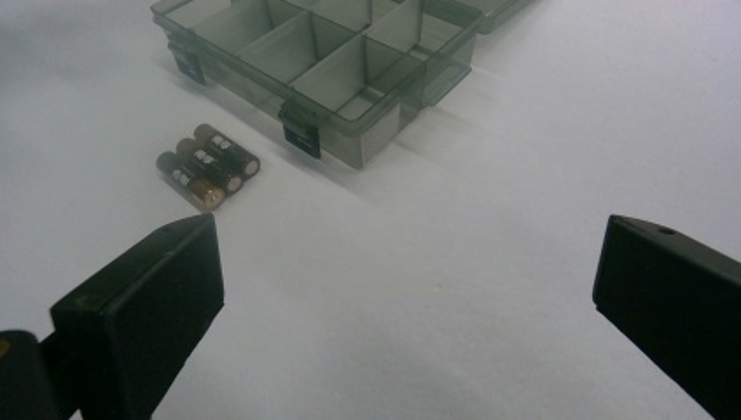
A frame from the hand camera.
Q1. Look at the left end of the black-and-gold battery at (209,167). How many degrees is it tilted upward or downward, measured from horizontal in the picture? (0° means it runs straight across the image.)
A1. Upward by 36°

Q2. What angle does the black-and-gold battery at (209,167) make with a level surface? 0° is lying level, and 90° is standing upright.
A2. 4°

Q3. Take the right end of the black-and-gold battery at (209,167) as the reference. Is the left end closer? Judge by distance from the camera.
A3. No

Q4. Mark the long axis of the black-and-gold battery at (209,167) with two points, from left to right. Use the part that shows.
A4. (177,144) and (239,188)

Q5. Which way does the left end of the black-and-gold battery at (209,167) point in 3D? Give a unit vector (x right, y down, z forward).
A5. [-0.80, -0.52, 0.30]

